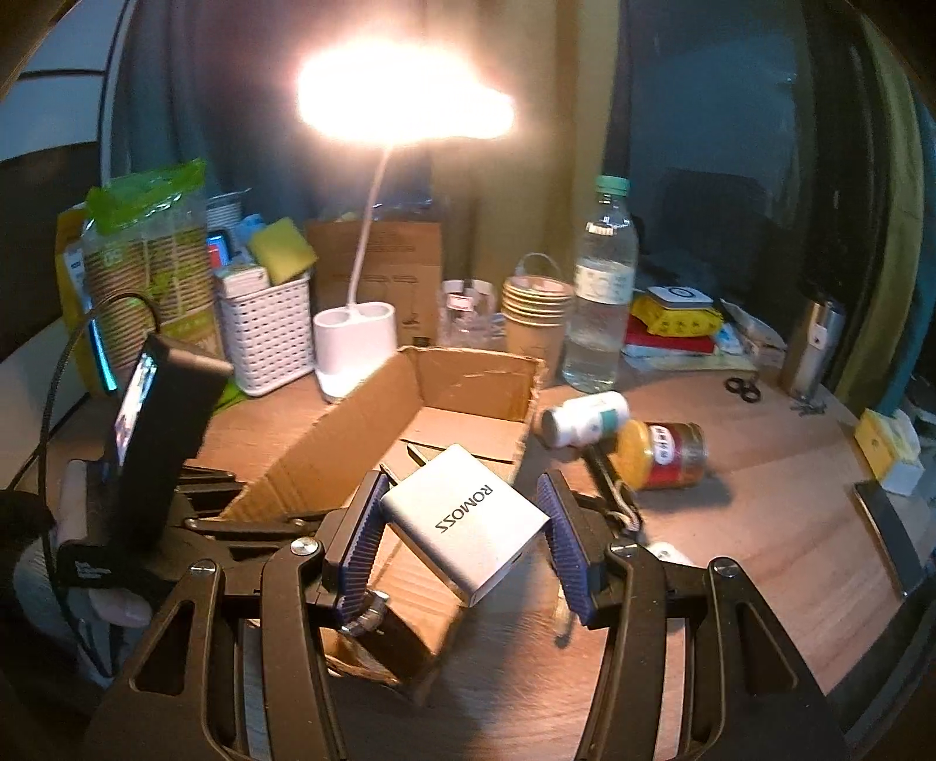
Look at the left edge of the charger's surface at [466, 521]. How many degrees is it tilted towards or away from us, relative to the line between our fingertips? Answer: 0°.
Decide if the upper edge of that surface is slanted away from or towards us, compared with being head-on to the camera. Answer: Away.
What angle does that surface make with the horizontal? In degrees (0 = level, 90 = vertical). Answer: 14°.
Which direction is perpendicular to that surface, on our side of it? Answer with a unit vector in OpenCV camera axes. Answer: [0.01, -0.70, -0.72]
